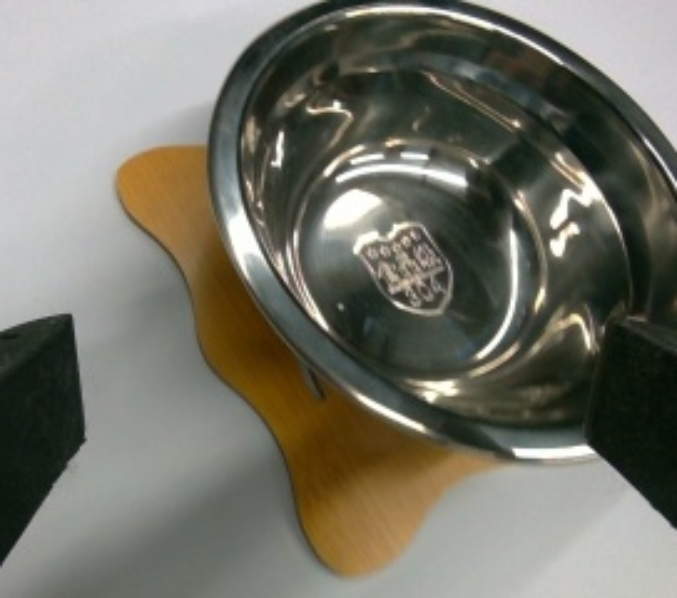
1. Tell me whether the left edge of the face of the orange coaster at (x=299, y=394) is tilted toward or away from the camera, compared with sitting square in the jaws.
Toward the camera
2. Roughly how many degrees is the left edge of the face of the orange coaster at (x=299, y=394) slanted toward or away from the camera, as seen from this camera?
13° toward the camera
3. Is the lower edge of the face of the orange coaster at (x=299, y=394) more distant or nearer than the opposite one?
Nearer
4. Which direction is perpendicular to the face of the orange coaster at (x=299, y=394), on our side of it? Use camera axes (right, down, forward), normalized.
[0.28, -0.40, -0.87]
